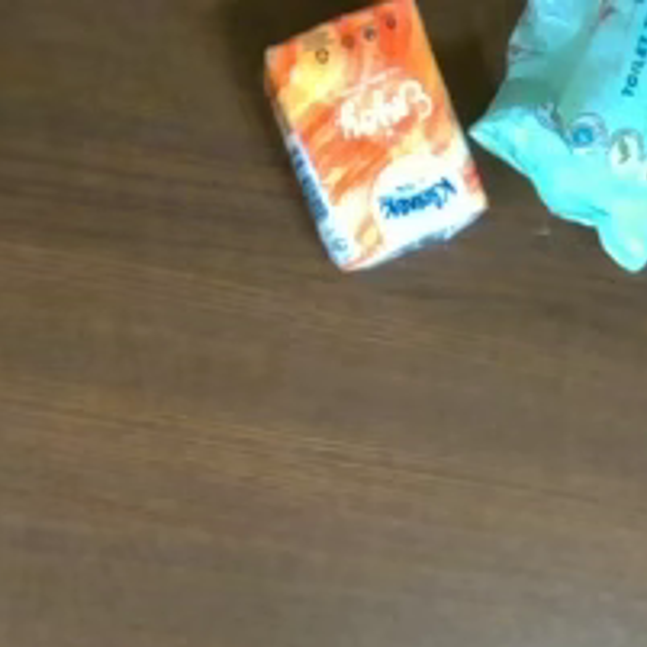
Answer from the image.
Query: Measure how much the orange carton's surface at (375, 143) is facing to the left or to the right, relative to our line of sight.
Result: To the right by 8 degrees.
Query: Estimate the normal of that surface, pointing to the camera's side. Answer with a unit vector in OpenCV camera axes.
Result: [0.09, 0.04, -1.00]
